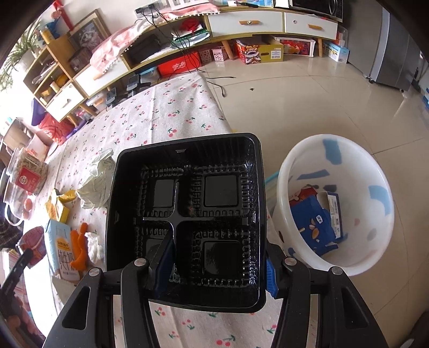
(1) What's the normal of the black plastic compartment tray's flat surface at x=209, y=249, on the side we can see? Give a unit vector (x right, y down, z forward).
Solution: x=-0.16, y=-0.41, z=-0.90
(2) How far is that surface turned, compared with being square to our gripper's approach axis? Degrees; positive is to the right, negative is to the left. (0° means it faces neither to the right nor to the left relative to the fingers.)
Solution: -11
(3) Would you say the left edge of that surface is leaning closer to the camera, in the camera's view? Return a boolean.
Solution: false
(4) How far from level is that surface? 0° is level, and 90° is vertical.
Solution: 3°
